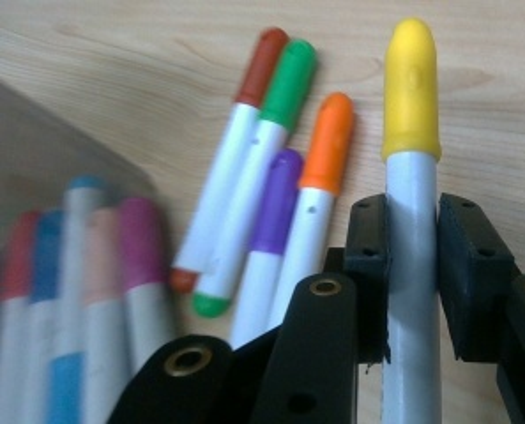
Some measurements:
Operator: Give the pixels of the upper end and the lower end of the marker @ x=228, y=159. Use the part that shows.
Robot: x=277, y=27 and x=181, y=292
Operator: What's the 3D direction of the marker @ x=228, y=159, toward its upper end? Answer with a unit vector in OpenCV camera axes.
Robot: x=0.30, y=-0.94, z=0.15
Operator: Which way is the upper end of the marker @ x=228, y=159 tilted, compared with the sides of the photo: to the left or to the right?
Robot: to the right
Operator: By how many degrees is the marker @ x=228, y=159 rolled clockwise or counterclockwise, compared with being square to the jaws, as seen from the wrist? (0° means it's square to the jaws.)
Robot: clockwise by 16°
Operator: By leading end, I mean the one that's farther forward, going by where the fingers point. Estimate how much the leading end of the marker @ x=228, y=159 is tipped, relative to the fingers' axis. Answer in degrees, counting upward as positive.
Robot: 59
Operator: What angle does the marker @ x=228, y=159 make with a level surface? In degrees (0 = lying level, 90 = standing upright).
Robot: 0°
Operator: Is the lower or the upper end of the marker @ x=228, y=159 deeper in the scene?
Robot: the upper end
